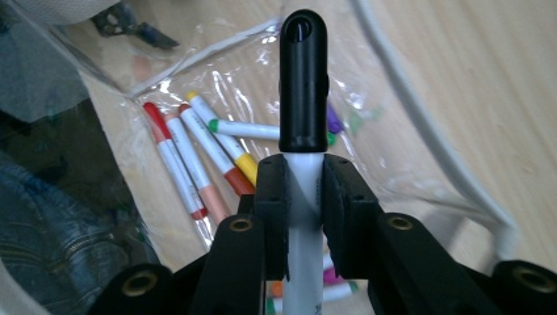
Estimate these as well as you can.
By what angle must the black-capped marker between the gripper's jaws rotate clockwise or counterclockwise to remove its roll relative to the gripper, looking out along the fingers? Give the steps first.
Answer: Ends: upper [303, 9]; lower [304, 152]
Axis, lower to upper (right, down, forward): (-0.01, -1.00, -0.08)
Fingers: (-0.01, -0.31, 0.95)
Result: turn it 1 deg clockwise
